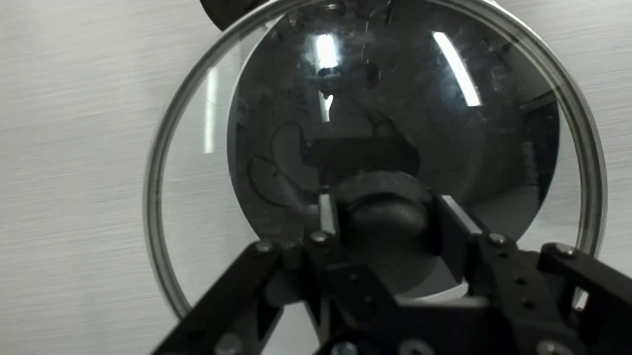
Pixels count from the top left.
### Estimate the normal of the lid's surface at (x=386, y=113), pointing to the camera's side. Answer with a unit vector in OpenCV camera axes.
(-0.02, 0.15, -0.99)

